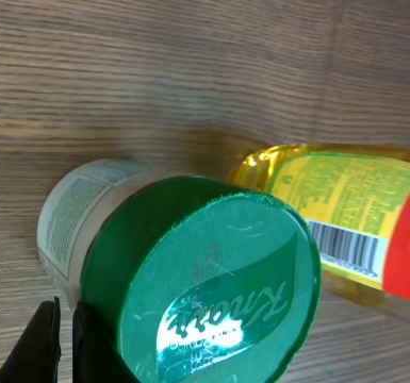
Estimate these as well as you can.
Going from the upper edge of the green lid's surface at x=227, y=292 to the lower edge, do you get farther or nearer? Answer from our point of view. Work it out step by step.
Normal (right, down, forward): x=0.65, y=0.16, z=-0.75
Result: Farther
